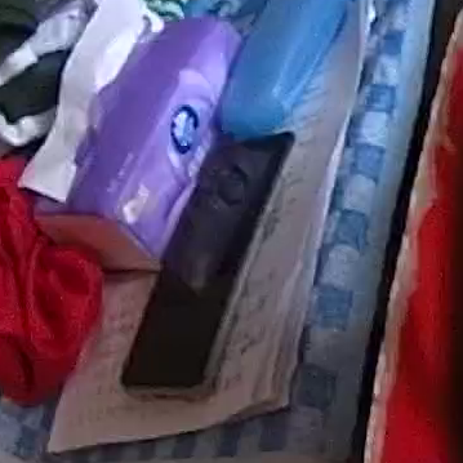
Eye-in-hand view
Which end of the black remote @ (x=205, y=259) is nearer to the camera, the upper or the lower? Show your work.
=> Ends: upper (x=267, y=119); lower (x=153, y=402)
Axis, lower to upper (right, down, forward): x=0.36, y=-0.79, z=0.49
Result: Lower.
